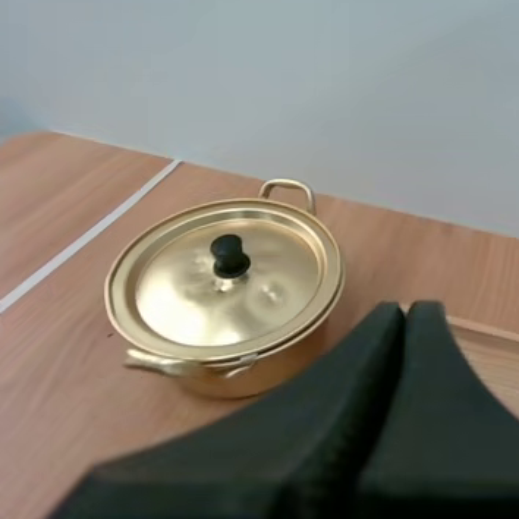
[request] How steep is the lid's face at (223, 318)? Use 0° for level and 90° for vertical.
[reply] 3 deg
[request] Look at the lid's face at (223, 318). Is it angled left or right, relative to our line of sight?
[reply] Left
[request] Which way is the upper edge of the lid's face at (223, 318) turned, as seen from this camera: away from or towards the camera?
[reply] Away
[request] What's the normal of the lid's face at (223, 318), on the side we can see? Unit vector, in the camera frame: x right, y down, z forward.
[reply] x=-0.10, y=-0.72, z=-0.69
